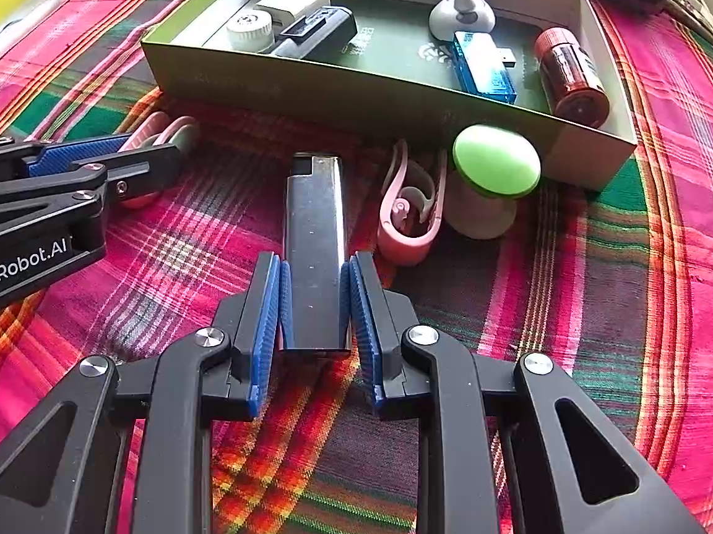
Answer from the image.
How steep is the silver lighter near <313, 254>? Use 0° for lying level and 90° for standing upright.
1 deg
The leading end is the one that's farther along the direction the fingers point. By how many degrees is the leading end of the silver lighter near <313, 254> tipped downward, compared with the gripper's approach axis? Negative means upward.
-38
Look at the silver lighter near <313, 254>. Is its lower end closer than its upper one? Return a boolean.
true
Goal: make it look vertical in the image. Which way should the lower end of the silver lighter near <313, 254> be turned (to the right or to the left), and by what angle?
0 deg
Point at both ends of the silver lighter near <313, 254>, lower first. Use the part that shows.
<312, 354> and <313, 152>
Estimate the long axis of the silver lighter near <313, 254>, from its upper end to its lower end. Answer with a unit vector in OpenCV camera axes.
[0.05, 0.92, -0.38]
